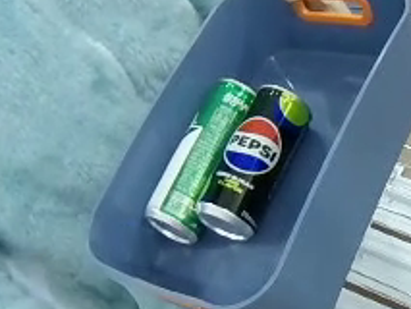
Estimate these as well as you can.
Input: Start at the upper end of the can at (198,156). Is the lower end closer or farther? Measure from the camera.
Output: Closer.
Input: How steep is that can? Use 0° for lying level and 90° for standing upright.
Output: 5 degrees.
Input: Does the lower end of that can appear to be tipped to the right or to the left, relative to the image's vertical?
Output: Left.
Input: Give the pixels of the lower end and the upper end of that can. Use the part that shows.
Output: (160,232) and (239,82)
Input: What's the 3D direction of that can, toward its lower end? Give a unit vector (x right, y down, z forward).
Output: (-0.47, 0.86, -0.21)
